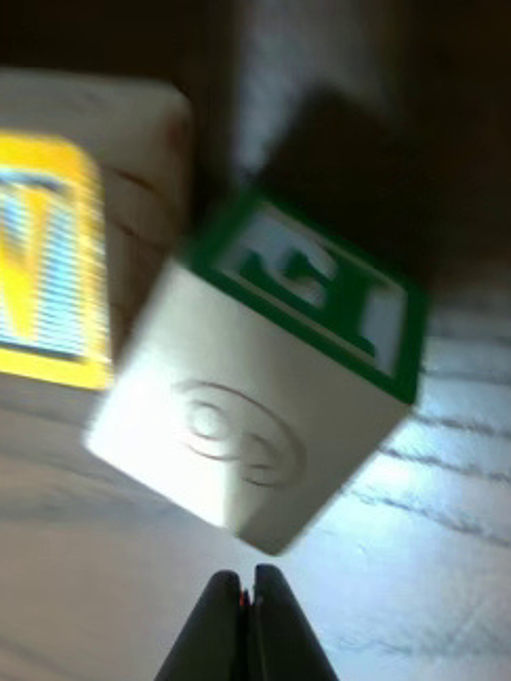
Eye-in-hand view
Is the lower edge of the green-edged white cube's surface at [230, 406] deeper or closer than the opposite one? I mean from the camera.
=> Deeper
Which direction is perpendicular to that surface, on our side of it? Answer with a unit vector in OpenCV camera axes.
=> x=-0.22, y=0.42, z=-0.88
